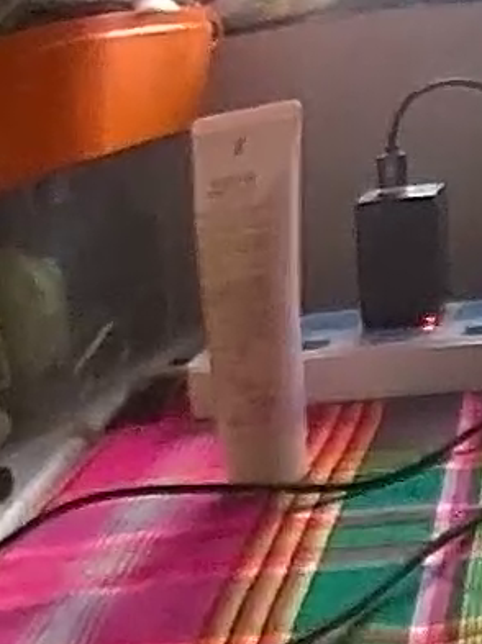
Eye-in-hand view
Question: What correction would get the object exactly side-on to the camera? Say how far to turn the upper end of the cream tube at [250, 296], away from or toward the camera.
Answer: turn it 7° away from the camera

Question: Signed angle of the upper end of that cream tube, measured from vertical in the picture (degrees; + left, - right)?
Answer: 3

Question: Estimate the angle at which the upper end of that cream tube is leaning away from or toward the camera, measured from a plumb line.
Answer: 6° away

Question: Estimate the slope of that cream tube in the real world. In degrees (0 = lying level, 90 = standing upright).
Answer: 84°

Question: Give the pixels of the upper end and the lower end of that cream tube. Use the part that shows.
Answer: [248, 106] and [265, 487]

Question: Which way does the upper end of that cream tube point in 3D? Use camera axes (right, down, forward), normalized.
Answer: x=-0.12, y=-0.98, z=-0.13

